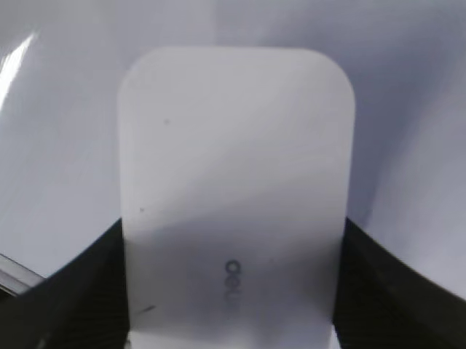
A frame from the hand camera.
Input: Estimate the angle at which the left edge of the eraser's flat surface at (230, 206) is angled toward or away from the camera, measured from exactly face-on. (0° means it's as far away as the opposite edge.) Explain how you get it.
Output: Normal (right, down, forward): [0.00, 0.19, -0.98]
Result: 0°
